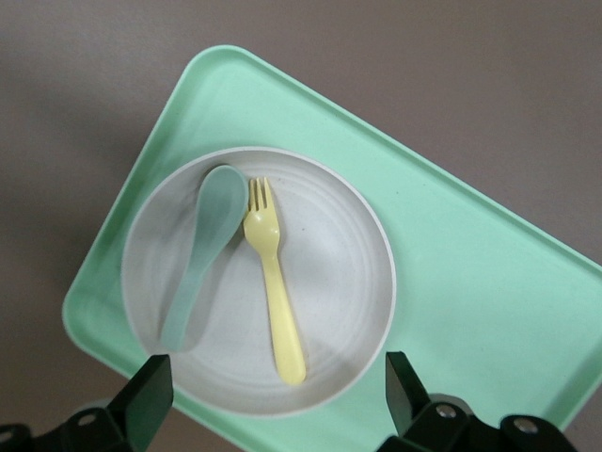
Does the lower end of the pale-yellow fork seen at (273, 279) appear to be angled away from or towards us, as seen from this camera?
away from us
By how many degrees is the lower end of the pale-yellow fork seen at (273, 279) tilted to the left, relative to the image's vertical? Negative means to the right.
-11
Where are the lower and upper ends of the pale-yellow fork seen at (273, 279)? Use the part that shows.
(294, 385) and (253, 178)
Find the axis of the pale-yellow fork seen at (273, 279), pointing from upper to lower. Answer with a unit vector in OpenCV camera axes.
(0.18, 0.98, 0.10)
